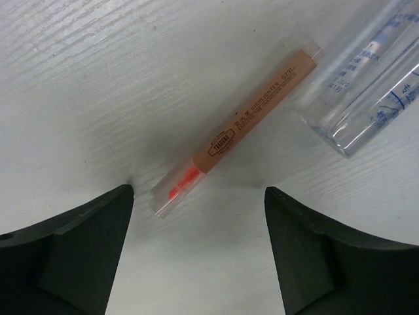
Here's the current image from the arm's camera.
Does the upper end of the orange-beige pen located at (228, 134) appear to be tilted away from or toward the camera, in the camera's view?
Toward the camera.
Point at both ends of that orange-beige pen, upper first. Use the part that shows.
(314, 48) and (151, 211)
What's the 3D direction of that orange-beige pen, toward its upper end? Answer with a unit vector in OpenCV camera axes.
(0.68, -0.67, -0.29)
